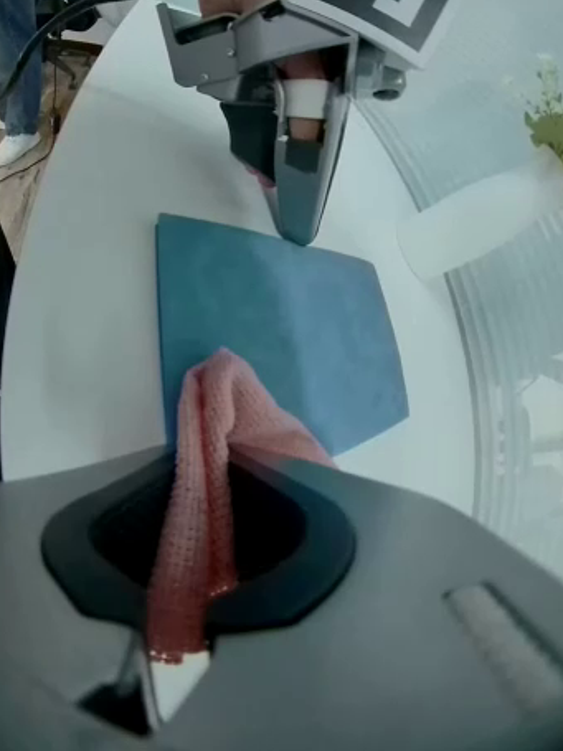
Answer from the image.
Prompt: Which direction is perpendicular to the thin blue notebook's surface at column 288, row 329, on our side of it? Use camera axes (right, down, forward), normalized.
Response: [0.66, -0.09, -0.75]

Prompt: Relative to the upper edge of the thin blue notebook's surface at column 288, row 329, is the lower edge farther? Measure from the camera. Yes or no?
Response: No

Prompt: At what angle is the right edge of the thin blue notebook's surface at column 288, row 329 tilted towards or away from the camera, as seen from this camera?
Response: Away by 44 degrees

